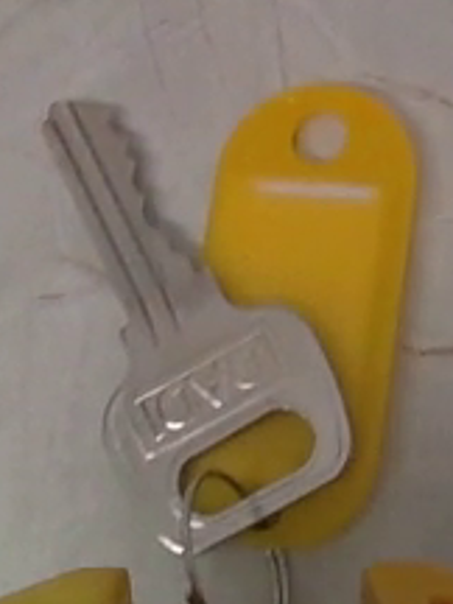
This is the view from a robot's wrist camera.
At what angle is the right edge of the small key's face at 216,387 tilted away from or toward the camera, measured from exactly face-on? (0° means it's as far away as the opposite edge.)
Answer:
21° toward the camera
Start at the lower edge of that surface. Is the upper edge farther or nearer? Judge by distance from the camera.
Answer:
Farther
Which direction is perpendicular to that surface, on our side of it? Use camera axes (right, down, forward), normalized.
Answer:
(-0.34, -0.22, -0.91)
